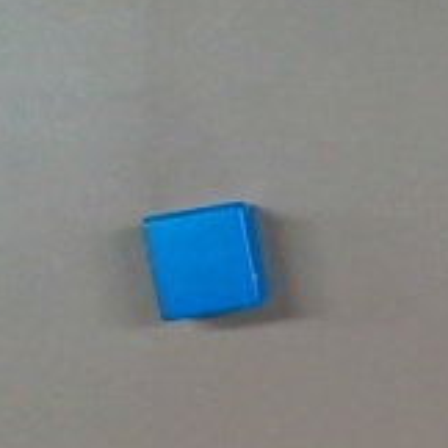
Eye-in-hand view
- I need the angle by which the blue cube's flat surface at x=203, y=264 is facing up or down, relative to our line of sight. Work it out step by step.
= Normal (right, down, forward): [-0.16, 0.05, -0.99]
Result: 5° down.
